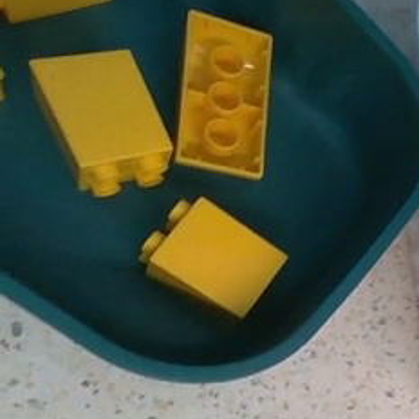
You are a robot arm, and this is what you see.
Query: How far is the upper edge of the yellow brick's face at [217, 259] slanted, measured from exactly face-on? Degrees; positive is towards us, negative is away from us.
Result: -13
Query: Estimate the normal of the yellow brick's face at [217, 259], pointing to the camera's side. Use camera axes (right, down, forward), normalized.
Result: x=0.12, y=-0.28, z=-0.95
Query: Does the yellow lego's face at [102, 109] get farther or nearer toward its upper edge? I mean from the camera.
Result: farther
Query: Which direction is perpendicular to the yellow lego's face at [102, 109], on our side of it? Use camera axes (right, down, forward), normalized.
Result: x=0.13, y=-0.26, z=-0.96
